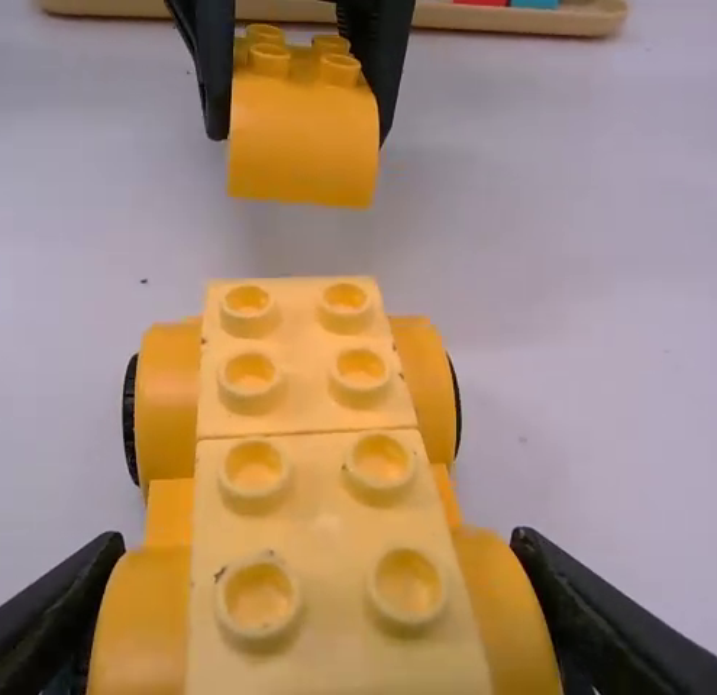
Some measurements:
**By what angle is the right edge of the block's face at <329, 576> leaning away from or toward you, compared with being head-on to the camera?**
away from me by 5 degrees

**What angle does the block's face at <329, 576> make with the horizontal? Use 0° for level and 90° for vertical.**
2 degrees

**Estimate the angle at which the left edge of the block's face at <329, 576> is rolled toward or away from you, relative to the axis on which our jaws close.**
toward me by 4 degrees

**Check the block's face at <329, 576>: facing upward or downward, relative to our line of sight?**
upward

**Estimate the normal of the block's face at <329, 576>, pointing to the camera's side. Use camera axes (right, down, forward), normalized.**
(0.11, -0.73, -0.67)

